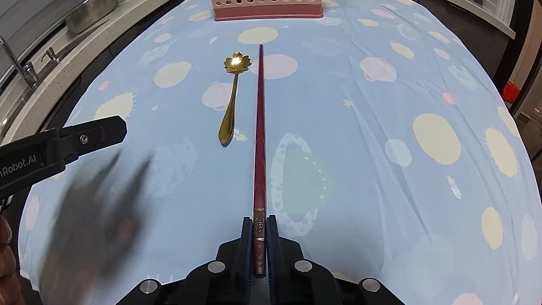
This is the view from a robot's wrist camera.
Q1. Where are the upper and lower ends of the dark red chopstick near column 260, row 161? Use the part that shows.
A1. column 261, row 44 and column 258, row 277

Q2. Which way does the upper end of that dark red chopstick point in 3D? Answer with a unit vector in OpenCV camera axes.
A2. [-0.02, -0.81, 0.59]

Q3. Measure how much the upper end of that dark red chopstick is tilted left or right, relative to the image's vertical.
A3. 1 degree right

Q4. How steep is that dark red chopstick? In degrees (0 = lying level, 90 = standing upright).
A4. 2 degrees

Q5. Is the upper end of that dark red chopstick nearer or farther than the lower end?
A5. farther

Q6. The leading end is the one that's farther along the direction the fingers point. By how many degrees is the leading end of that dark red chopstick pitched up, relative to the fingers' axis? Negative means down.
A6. 44

